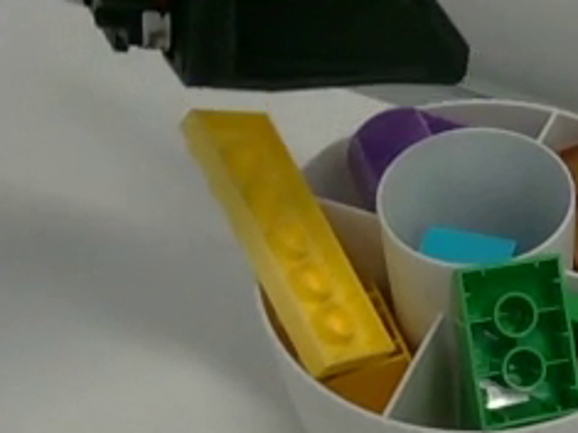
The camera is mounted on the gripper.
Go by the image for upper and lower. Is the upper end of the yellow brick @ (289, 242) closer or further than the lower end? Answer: Further
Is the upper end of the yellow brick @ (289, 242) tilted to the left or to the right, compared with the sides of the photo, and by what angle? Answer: 27° left
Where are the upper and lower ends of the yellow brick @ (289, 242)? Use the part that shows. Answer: (218, 100) and (355, 374)
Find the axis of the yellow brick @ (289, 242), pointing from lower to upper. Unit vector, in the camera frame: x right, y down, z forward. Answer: x=-0.40, y=-0.83, z=0.39
